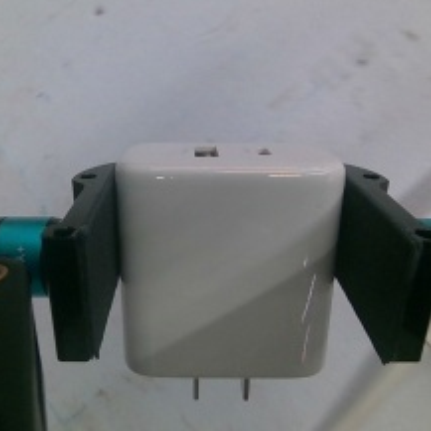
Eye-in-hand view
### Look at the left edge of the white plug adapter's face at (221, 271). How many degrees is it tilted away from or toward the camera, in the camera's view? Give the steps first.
Normal (right, down, forward): [0.05, 0.31, -0.95]
Result: Toward the camera by 4 degrees.

